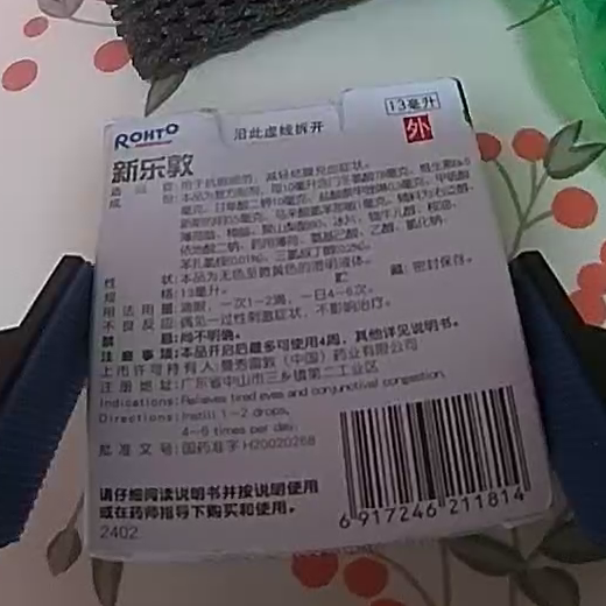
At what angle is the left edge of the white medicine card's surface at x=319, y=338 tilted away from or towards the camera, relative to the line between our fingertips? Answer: Away by 7°.
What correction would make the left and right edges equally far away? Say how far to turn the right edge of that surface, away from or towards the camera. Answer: Turn it away from the camera by 4°.
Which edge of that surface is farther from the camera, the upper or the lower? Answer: Upper.
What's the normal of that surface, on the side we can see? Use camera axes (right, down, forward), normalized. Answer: (-0.09, -0.37, -0.92)
